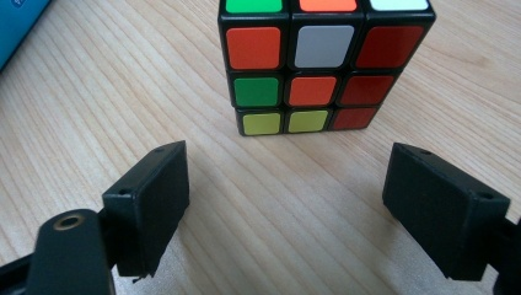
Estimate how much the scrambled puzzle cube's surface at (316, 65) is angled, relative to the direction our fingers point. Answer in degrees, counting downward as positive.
44
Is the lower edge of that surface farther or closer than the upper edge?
farther
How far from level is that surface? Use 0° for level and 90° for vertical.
89 degrees
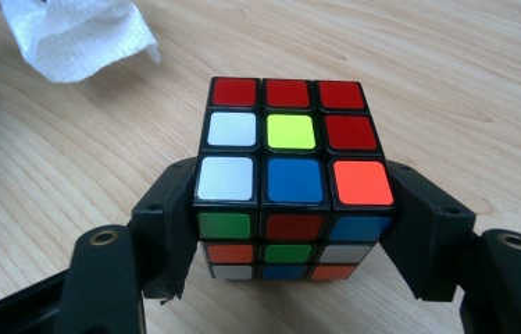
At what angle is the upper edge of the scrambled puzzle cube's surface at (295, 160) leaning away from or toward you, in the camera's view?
34 degrees away from me
